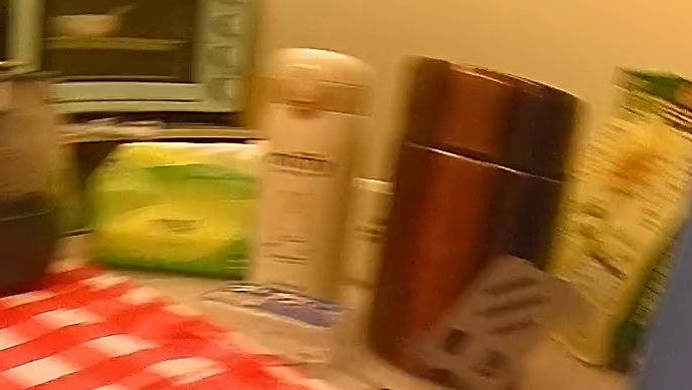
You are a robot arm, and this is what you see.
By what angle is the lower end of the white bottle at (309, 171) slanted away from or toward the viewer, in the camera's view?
7 deg away
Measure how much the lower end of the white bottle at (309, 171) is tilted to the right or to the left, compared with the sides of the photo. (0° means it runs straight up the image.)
7 deg left
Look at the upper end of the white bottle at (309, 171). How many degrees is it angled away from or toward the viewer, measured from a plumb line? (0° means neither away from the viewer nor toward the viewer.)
1 deg away
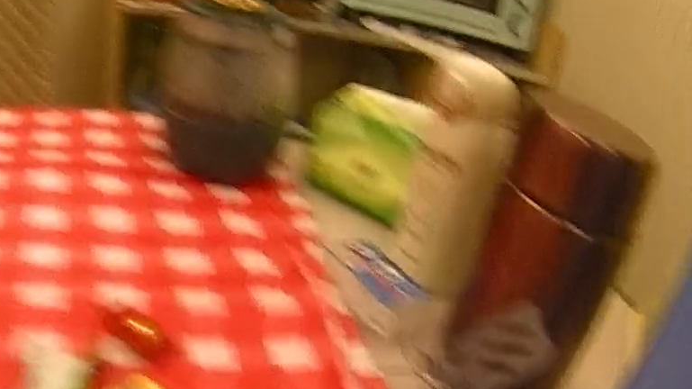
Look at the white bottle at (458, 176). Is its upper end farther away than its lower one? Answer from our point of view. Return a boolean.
False
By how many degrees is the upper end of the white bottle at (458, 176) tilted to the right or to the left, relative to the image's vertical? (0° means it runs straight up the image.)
15 deg right
